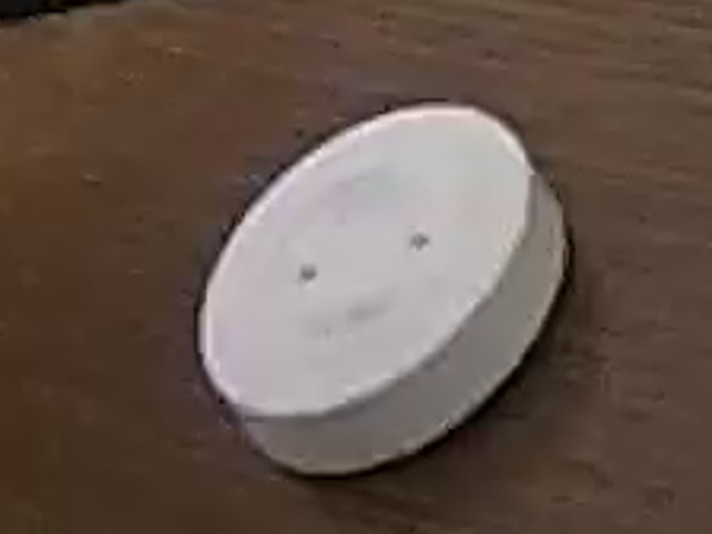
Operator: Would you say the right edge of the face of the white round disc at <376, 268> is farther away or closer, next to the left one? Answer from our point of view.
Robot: closer
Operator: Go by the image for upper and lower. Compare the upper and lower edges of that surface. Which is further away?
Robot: upper
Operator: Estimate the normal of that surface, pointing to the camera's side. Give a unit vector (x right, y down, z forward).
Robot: [-0.51, -0.64, -0.57]
